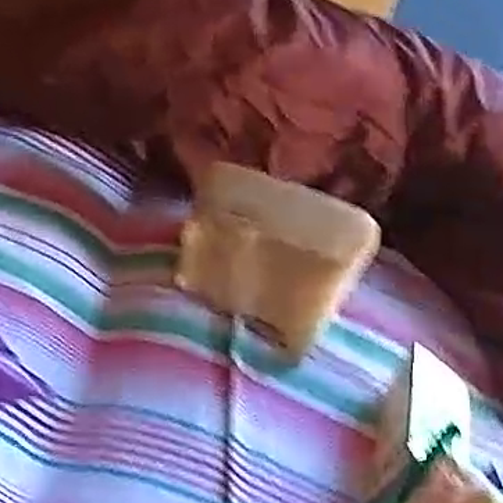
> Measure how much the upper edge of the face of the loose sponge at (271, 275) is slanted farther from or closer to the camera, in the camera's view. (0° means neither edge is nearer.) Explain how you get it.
Normal (right, down, forward): x=-0.08, y=0.45, z=-0.89
Result: Closer to the camera by 28°
